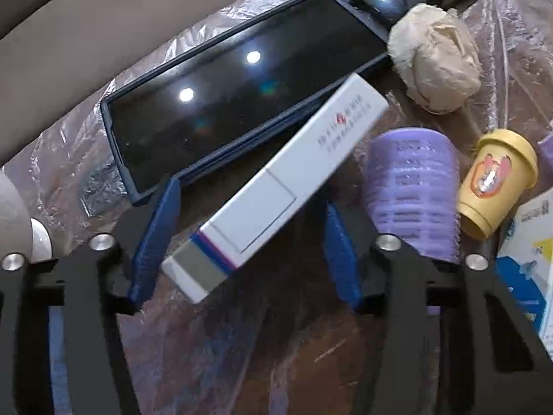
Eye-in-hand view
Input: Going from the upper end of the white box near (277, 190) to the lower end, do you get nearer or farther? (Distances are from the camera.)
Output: Nearer
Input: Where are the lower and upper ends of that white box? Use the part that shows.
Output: (175, 284) and (372, 87)
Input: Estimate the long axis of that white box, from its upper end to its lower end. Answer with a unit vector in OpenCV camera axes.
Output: [-0.69, 0.70, -0.18]
